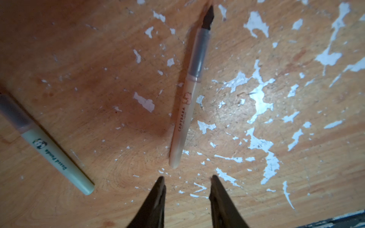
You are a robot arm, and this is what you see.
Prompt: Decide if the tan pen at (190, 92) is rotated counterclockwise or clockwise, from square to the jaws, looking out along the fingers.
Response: Clockwise

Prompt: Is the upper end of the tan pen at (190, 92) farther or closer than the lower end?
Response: Closer

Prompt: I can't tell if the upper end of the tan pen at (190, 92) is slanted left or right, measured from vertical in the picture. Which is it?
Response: Right

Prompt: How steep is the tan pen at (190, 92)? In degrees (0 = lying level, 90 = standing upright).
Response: 1 deg

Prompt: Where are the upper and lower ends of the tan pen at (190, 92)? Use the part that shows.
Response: (210, 5) and (172, 167)

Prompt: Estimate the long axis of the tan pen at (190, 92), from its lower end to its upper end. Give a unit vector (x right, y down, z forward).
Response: x=0.21, y=-0.89, z=-0.40

